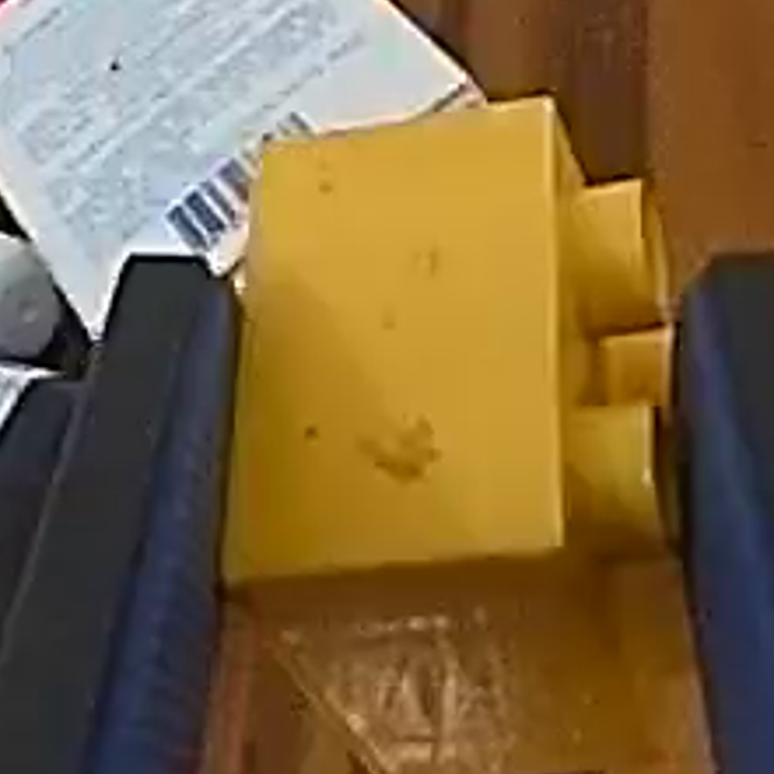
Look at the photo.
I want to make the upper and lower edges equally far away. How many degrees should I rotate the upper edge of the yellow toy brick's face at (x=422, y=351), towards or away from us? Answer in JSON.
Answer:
{"turn": "towards", "degrees": 24}
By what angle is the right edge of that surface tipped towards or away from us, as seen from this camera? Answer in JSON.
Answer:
{"direction": "towards", "degrees": 14}
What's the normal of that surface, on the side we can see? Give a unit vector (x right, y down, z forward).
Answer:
[-0.23, -0.39, -0.89]
